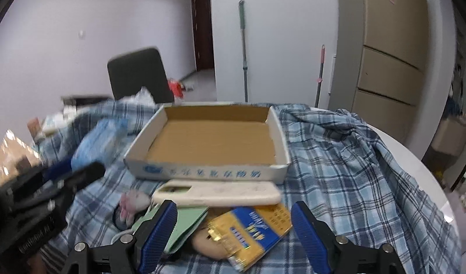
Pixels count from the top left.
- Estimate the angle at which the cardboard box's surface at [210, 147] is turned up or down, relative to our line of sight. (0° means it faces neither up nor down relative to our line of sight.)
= 52 degrees up
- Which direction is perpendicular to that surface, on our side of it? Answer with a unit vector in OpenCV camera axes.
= (0.01, -0.82, -0.57)
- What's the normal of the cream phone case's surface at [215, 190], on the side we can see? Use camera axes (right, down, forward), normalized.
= (-0.01, -1.00, -0.05)
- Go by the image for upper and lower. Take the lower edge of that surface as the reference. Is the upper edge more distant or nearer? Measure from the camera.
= more distant
